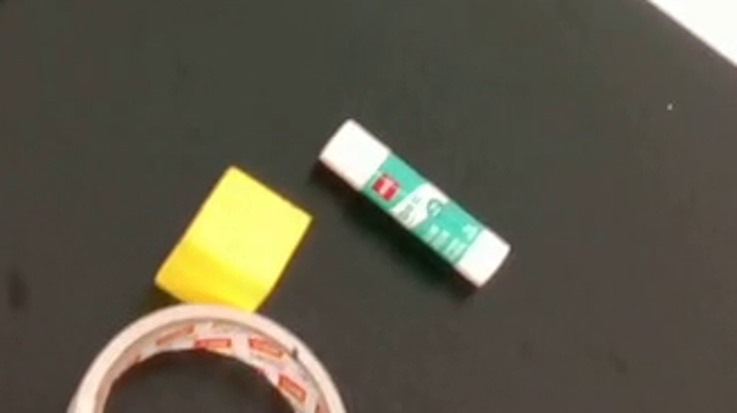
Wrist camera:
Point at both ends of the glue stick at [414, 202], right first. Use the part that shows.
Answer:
[496, 269] and [334, 137]
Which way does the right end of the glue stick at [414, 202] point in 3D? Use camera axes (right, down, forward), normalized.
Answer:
(0.78, 0.63, 0.02)
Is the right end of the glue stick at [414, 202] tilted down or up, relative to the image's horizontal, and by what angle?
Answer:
39° down
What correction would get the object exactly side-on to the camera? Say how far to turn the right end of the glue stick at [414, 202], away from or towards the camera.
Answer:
turn it 3° towards the camera
